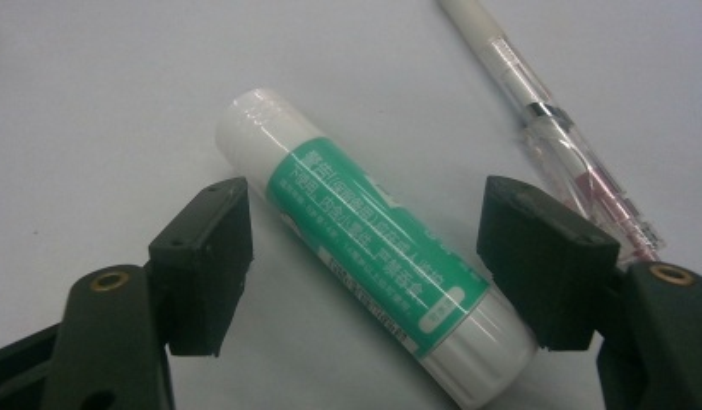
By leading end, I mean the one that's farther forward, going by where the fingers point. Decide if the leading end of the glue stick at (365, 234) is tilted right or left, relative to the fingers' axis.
left
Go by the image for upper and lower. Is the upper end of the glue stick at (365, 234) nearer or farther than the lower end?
farther
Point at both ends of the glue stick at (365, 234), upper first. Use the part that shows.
(235, 100) and (509, 383)
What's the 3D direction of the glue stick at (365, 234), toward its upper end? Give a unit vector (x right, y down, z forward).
(-0.66, -0.67, 0.33)
